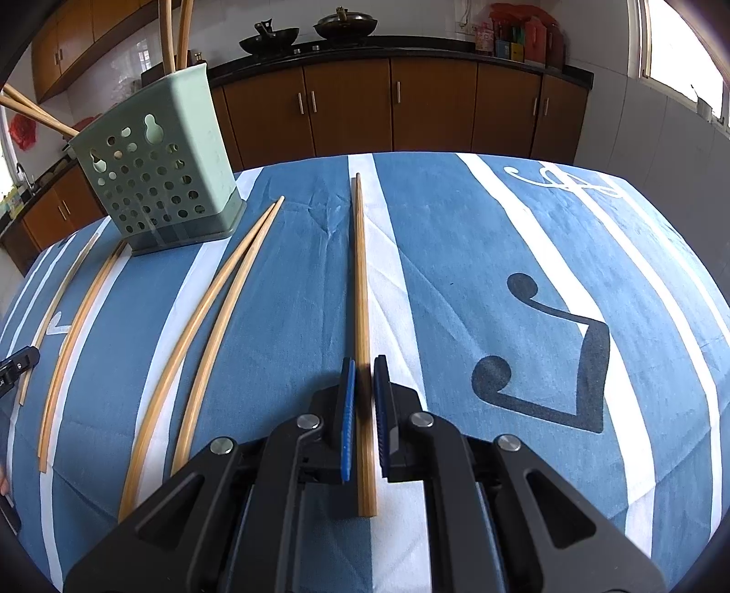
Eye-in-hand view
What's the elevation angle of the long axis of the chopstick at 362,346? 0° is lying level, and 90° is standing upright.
0°

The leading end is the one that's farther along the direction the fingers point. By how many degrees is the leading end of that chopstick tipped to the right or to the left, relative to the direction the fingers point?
to the left by 2°

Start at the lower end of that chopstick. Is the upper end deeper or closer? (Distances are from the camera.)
deeper

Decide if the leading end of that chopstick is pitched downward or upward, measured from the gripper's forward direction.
upward

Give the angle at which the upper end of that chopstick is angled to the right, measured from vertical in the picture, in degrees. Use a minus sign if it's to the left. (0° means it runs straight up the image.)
-2

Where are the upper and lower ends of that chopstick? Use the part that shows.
358,173 and 367,517

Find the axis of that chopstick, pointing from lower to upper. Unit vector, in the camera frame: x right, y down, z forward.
[-0.03, -0.76, 0.64]

